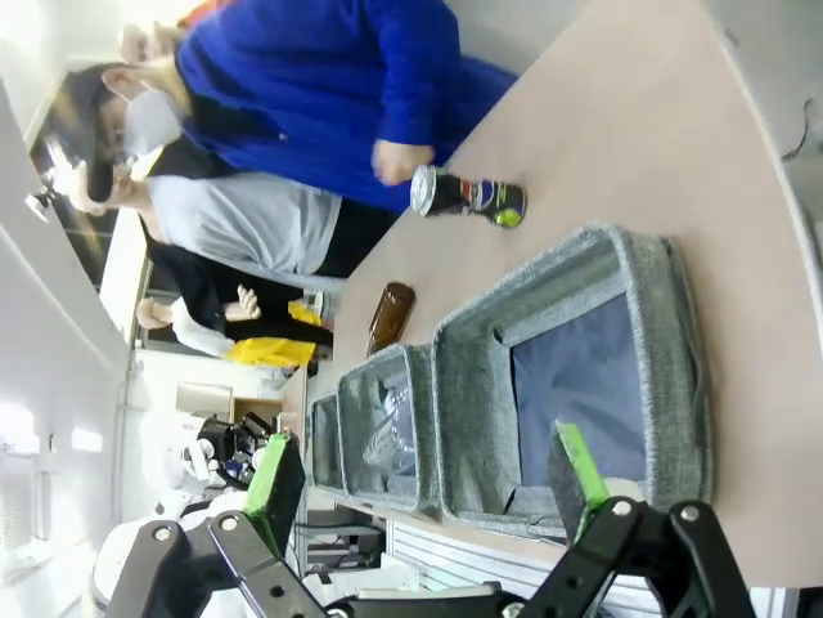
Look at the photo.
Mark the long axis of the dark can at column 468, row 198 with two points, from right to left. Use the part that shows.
column 526, row 208 and column 410, row 188
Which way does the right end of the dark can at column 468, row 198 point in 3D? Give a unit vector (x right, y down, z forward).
x=0.94, y=0.06, z=0.34
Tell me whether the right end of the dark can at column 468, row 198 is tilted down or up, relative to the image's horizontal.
down
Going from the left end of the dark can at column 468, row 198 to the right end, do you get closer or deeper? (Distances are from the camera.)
deeper
